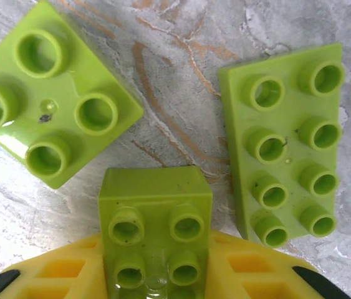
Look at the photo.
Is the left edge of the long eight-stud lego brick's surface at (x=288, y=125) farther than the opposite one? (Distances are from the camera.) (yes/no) No.
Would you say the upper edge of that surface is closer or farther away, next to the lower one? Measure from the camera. Closer.
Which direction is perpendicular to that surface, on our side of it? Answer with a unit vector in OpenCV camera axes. [0.12, 0.34, -0.93]
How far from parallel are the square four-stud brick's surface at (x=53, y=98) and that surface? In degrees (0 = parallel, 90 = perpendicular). 3 degrees.
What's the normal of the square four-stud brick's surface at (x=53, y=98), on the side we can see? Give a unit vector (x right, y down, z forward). [0.16, 0.31, -0.94]
